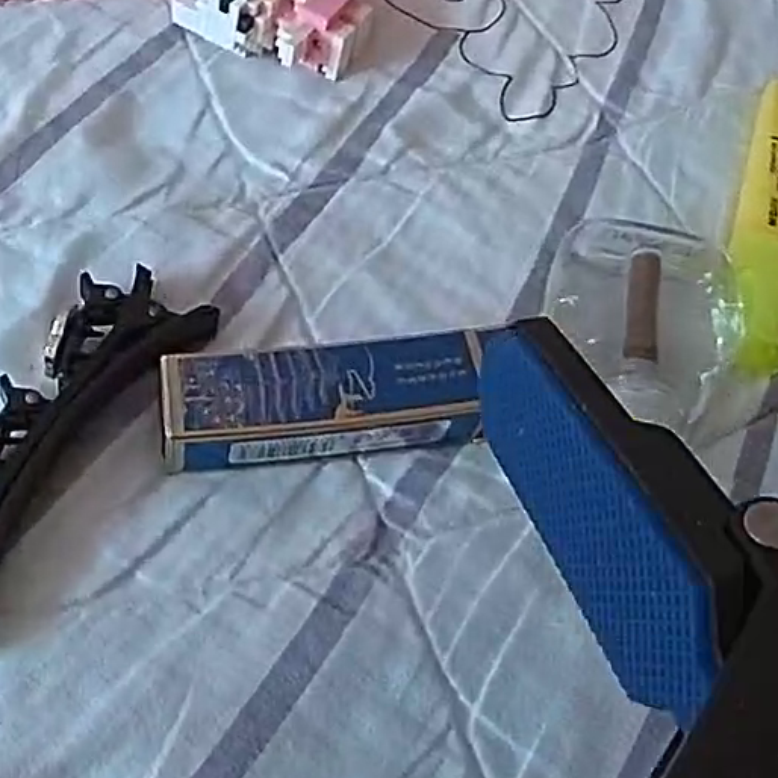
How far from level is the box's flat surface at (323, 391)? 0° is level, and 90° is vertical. 2 degrees
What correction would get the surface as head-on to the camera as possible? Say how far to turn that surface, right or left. turn it 9 degrees left
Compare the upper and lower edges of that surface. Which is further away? upper
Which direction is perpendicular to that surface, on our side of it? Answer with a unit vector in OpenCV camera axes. [0.20, -0.49, -0.85]
